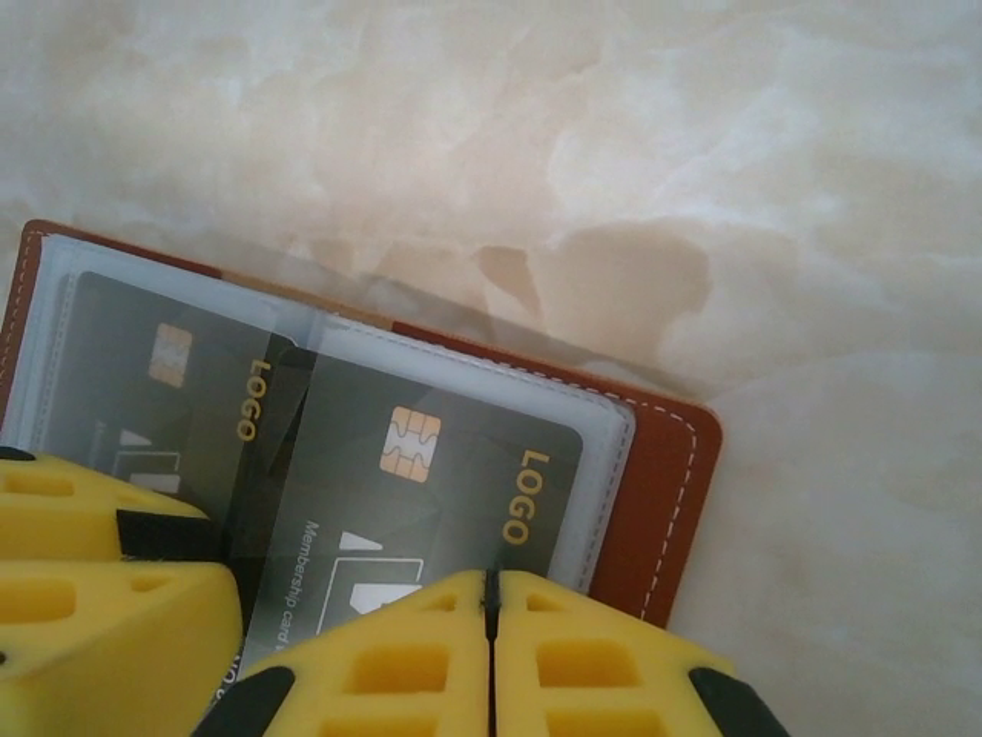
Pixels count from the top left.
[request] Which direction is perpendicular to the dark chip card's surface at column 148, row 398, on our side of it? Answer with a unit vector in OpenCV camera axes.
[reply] [-0.29, -0.05, -0.96]
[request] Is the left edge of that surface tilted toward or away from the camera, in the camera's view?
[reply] away
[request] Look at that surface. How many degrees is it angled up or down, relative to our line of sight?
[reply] up by 1 degree
